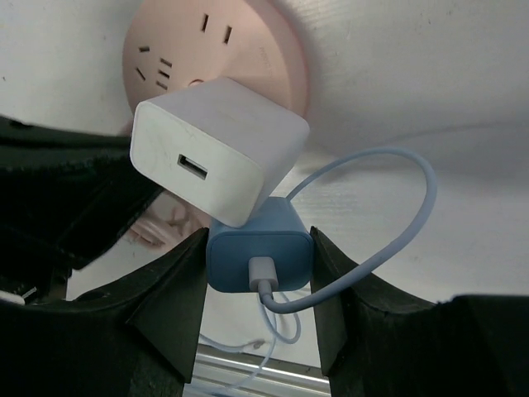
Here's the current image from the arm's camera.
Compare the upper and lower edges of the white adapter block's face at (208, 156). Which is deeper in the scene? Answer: lower
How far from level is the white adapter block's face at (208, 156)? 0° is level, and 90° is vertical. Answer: 2°
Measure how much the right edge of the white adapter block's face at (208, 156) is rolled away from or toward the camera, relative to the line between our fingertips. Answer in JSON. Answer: {"direction": "toward", "degrees": 21}
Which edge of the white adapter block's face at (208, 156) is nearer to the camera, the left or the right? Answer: right
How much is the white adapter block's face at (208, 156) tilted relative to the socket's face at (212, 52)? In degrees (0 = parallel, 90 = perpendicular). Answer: 3°
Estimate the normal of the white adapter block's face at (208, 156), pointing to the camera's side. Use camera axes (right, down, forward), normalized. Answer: x=-0.38, y=0.43, z=-0.82
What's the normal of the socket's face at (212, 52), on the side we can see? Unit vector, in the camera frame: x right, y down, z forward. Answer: x=-0.41, y=0.46, z=-0.79
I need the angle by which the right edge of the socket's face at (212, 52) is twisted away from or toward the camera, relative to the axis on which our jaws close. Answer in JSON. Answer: {"direction": "toward", "degrees": 23}
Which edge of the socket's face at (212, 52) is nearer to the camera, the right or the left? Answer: right
